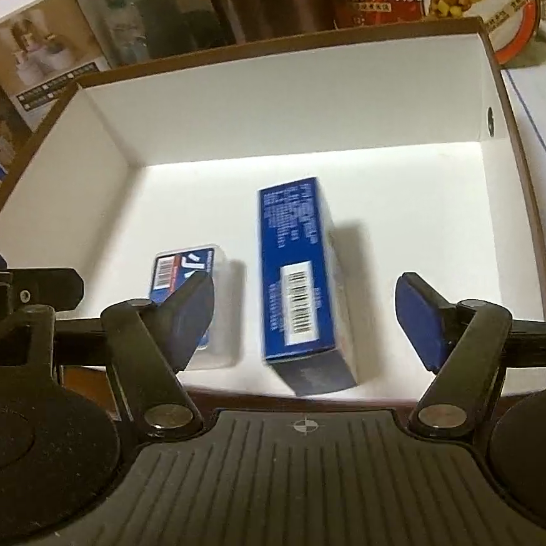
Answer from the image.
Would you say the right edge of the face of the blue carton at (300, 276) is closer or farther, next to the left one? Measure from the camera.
closer
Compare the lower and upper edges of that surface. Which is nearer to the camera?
lower
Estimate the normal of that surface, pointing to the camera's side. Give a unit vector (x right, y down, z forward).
x=-0.34, y=-0.50, z=-0.80
